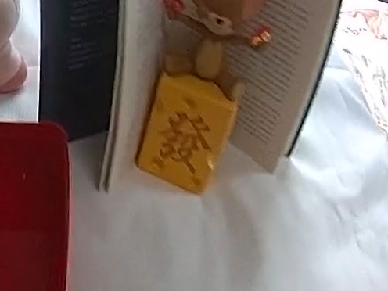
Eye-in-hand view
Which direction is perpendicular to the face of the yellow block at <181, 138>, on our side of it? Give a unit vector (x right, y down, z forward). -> x=-0.21, y=0.56, z=-0.80
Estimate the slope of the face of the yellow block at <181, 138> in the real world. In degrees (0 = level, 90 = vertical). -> 83°
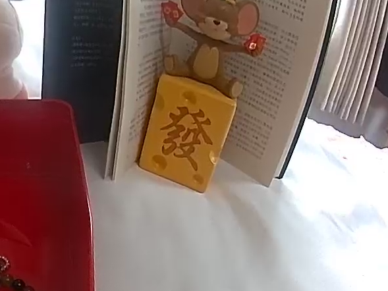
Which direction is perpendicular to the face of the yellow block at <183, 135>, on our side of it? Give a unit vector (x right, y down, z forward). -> x=-0.11, y=0.33, z=-0.94
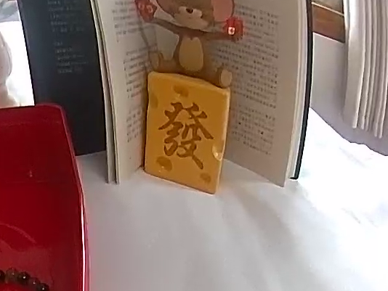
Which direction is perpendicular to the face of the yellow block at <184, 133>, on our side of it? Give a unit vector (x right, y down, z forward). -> x=-0.14, y=0.27, z=-0.95
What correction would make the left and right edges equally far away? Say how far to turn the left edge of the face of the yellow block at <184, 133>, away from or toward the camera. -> turn it 9° toward the camera
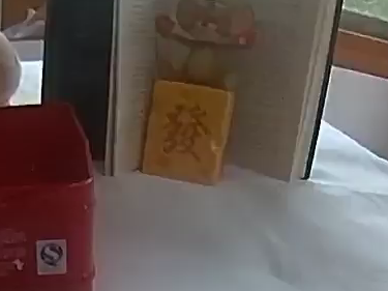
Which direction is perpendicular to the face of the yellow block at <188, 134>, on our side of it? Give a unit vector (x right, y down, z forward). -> x=-0.19, y=0.07, z=-0.98
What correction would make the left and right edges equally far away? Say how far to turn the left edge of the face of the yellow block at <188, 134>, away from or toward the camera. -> turn it 11° toward the camera
